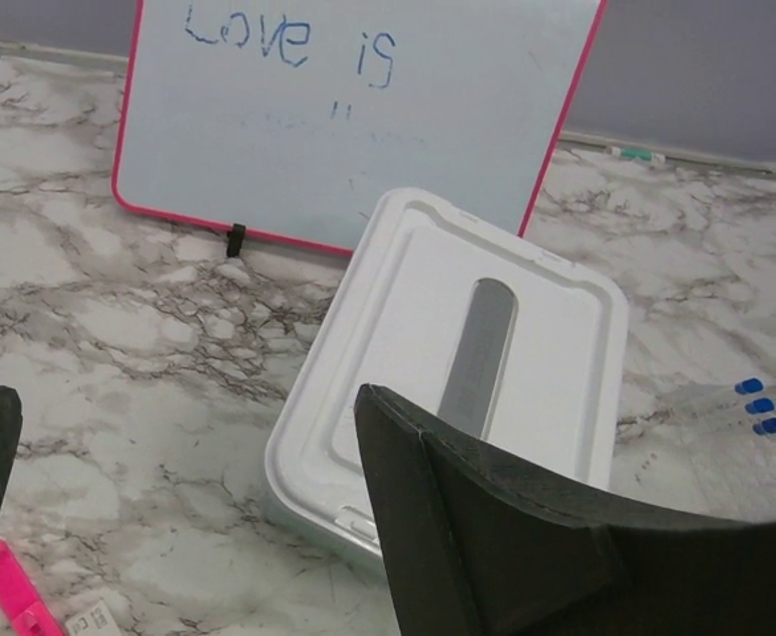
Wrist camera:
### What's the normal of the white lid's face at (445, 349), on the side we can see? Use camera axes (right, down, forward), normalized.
(0.39, -0.49, -0.78)

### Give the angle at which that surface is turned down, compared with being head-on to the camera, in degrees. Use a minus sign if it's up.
-30

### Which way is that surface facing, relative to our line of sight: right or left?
right

